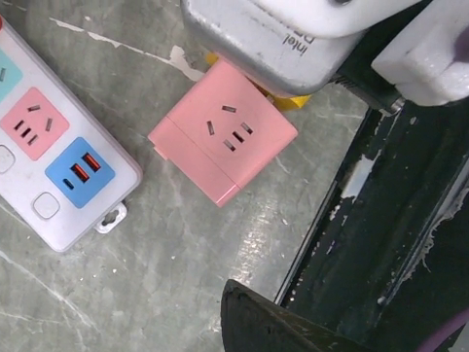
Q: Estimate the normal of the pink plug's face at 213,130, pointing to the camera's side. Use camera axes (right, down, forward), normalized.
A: [0.16, 0.11, -0.98]
